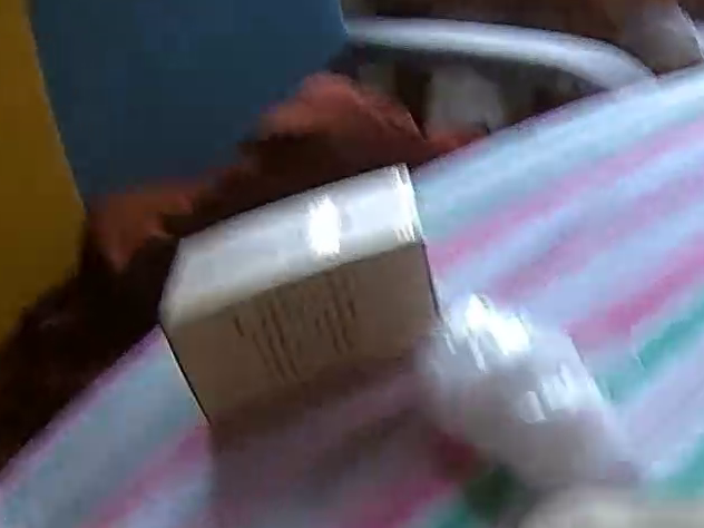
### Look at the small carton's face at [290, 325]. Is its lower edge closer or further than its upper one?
Further

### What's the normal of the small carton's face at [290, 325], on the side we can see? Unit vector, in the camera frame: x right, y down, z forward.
[0.03, 0.41, -0.91]

